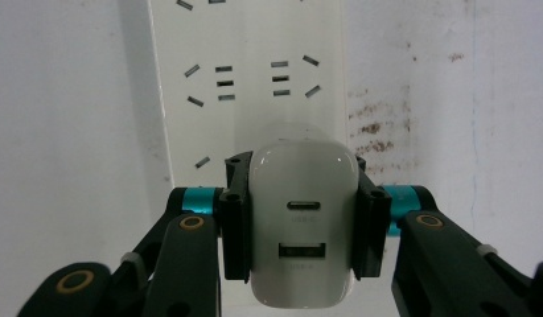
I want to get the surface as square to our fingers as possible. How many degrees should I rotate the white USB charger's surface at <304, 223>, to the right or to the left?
Turn it right by 1 degree.
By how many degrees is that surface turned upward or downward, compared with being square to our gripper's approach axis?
Up by 7 degrees.
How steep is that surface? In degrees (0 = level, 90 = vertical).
3 degrees.
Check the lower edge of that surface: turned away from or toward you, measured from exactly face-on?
Away.
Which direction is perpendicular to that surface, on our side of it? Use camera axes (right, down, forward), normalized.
(0.02, 0.20, -0.98)
